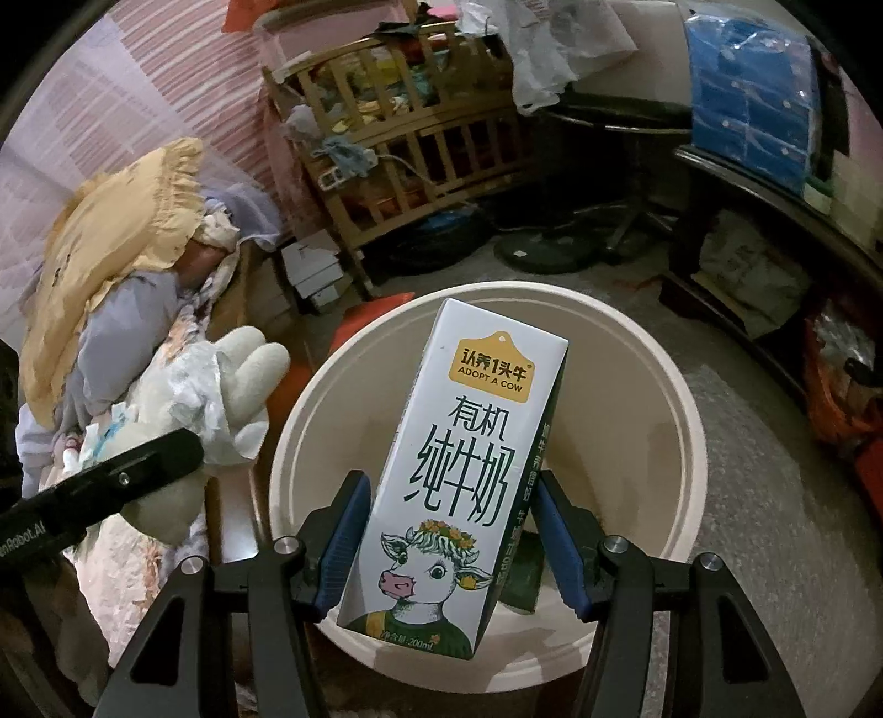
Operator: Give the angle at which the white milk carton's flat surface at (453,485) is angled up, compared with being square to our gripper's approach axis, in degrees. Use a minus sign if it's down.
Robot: 26
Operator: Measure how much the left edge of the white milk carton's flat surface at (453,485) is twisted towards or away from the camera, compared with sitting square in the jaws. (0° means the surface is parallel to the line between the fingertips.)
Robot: 2° towards
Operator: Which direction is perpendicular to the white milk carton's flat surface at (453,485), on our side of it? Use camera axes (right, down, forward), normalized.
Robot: [0.04, -0.29, -0.96]
